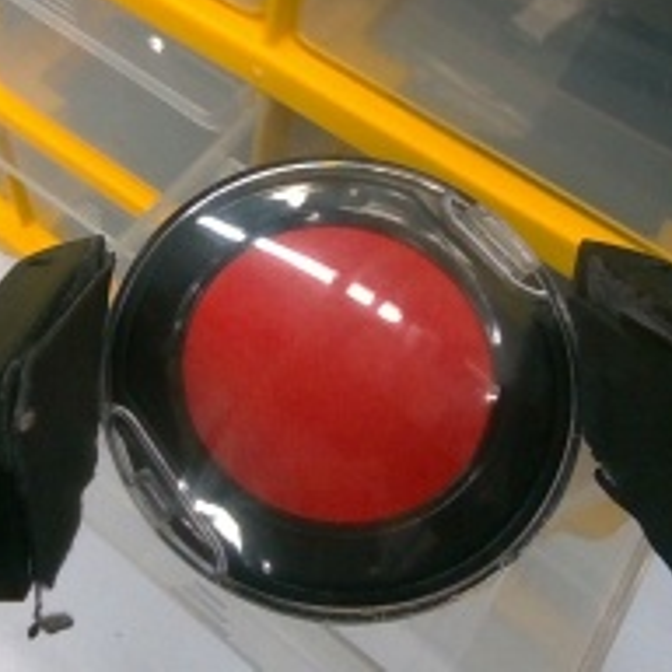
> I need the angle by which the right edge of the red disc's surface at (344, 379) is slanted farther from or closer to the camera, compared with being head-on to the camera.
4° farther.
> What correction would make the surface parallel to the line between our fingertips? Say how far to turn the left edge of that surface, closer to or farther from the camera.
Turn it 2° closer to the camera.
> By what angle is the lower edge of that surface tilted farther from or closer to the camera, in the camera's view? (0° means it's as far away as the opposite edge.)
18° closer.
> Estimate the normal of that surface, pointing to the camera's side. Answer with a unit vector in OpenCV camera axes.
[0.06, -0.36, -0.93]
